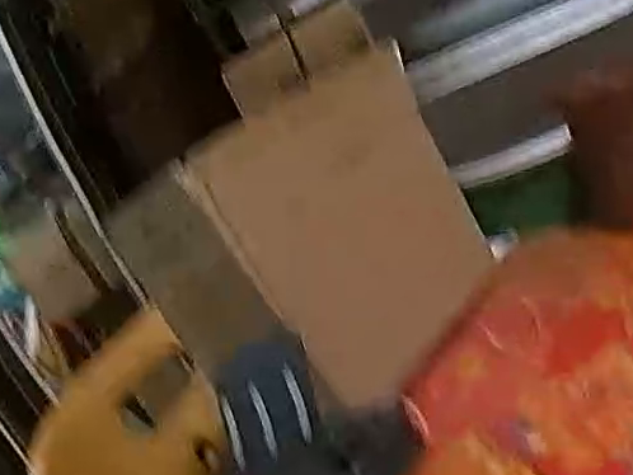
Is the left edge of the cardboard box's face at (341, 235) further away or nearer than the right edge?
Nearer
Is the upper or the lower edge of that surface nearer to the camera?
Lower
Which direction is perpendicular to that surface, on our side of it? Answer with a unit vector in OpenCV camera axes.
[0.61, -0.25, -0.75]
